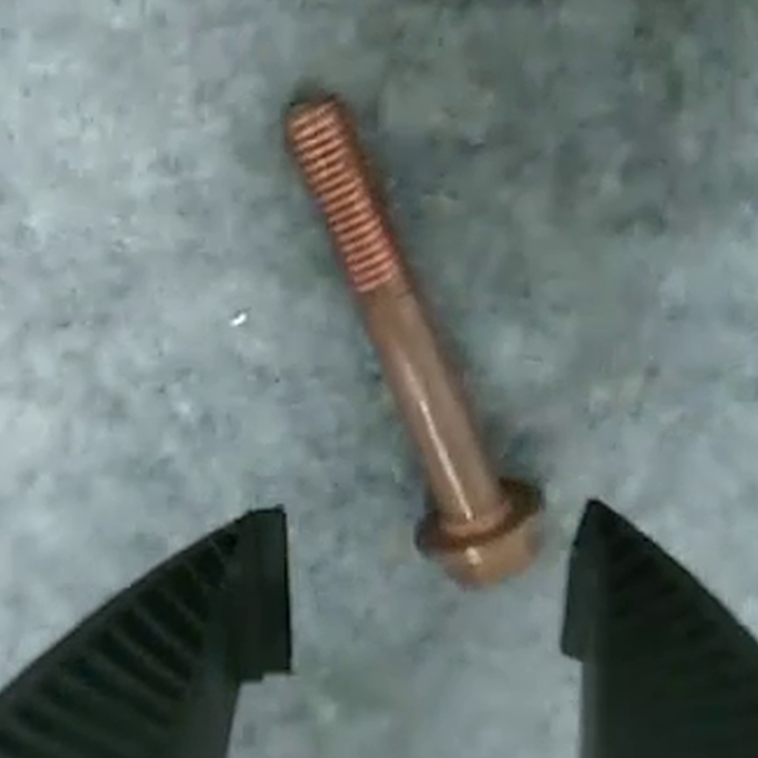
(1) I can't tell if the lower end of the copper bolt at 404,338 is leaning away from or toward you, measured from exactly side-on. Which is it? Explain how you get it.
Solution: Ends: lower 503,578; upper 306,98
Axis, upper to lower (right, down, forward): x=0.37, y=0.89, z=0.27
Result: Away from me
